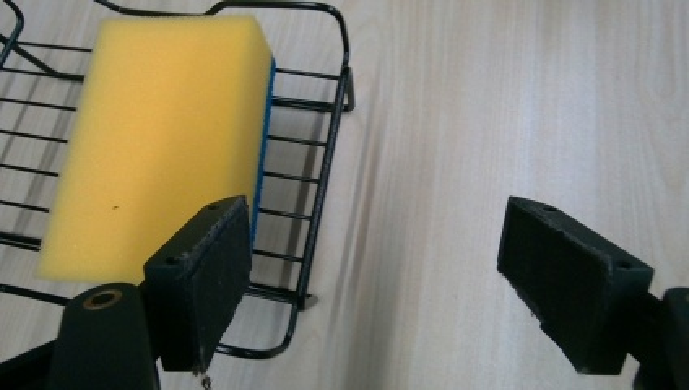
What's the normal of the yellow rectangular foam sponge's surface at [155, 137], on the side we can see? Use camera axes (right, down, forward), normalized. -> x=-0.08, y=-0.21, z=-0.97
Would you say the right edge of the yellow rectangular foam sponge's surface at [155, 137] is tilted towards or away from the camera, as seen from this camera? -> Towards.
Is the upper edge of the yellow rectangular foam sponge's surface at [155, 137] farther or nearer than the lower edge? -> Farther.
